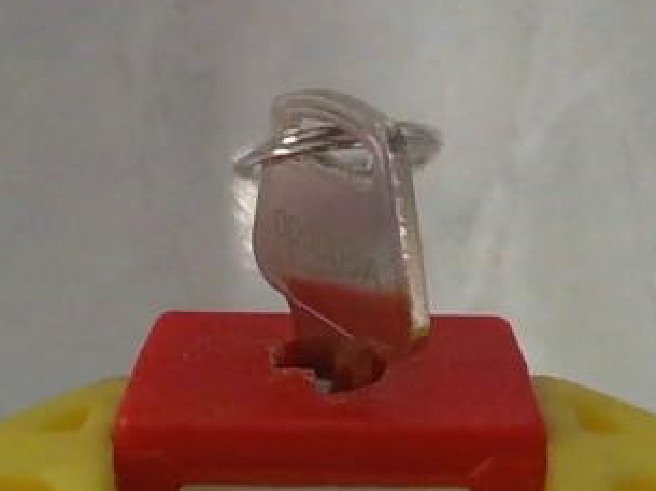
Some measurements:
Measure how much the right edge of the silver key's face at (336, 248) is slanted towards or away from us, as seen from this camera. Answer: 40 deg towards
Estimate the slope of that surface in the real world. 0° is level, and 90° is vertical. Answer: 21 deg
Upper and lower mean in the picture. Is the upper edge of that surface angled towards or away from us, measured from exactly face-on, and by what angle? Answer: 4 deg towards
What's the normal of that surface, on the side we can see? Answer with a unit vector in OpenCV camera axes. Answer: (-0.65, 0.06, -0.76)
